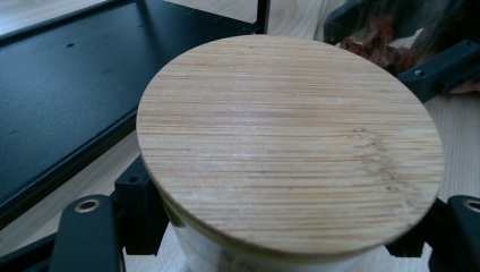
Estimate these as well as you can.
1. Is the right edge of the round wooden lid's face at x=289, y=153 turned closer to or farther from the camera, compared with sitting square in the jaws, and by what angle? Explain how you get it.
Normal (right, down, forward): [0.01, -0.70, -0.72]
Line between the fingertips: [1.00, 0.00, 0.00]
Result: 1 degree farther
